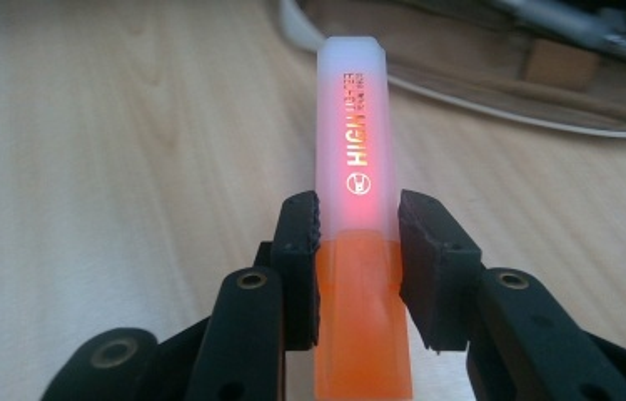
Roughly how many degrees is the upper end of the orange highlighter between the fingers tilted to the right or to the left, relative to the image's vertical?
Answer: 2° left.
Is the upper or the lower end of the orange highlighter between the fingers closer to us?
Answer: Lower.
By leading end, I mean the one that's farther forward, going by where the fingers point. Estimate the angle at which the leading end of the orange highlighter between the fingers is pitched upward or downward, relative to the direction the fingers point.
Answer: 44° up.
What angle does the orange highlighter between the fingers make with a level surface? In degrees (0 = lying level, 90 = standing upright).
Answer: 3°.
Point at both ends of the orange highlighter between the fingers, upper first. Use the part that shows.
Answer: x=351, y=36 and x=362, y=398
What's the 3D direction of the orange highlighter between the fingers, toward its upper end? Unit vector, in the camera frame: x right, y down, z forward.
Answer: x=0.03, y=-0.88, z=0.46
